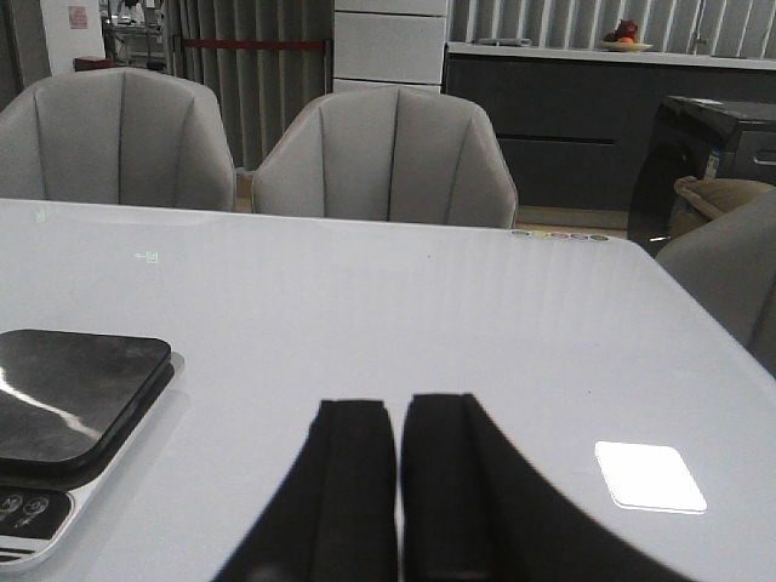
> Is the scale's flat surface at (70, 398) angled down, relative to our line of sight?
No
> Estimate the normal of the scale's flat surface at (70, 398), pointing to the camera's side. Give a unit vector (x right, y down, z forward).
(0.06, -0.91, -0.41)
